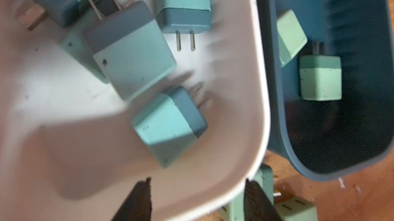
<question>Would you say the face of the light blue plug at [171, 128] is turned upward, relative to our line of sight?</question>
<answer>no</answer>
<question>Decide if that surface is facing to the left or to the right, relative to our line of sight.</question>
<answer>right</answer>
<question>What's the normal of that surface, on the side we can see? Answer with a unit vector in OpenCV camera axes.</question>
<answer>(0.39, 0.13, -0.91)</answer>
